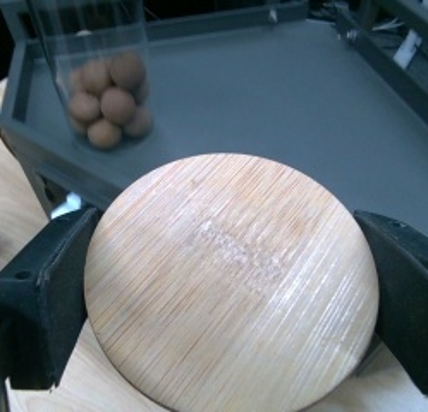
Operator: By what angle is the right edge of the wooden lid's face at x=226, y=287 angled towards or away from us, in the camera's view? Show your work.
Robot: Normal (right, down, forward): (0.04, -0.46, -0.88)
Result: 4 deg away
